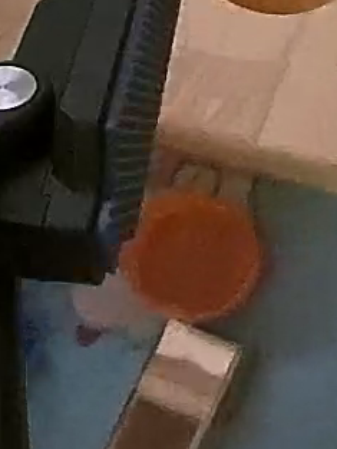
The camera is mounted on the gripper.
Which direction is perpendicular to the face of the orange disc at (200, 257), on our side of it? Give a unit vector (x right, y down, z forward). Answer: [-0.37, -0.11, -0.92]
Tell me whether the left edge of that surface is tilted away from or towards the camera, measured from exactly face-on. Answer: away
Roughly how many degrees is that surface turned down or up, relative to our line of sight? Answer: 4° up
